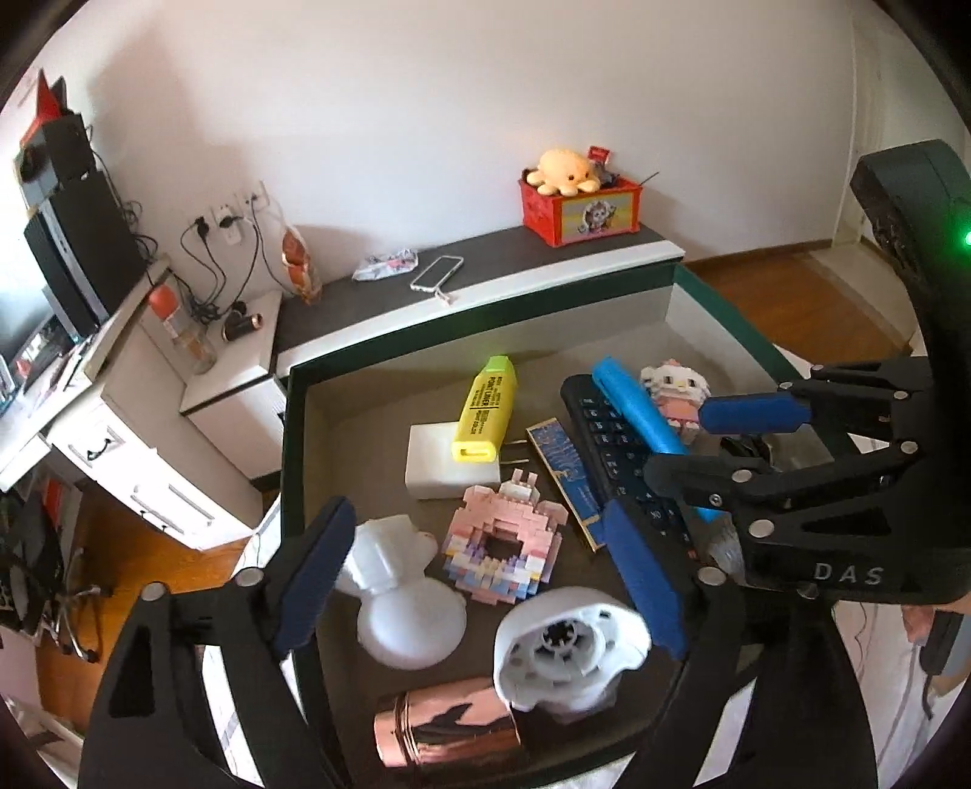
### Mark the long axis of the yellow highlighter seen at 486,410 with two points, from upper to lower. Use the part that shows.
502,355 and 470,465

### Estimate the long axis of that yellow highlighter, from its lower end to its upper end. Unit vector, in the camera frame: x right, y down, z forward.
x=0.15, y=-0.47, z=0.87

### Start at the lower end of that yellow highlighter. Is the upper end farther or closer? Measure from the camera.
Farther

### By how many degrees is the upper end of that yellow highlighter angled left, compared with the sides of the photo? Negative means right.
-16

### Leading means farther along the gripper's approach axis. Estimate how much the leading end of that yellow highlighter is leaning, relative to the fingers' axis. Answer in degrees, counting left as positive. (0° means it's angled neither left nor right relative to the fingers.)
-11

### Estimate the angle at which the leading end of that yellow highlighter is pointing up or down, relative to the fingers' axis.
Up by 14°

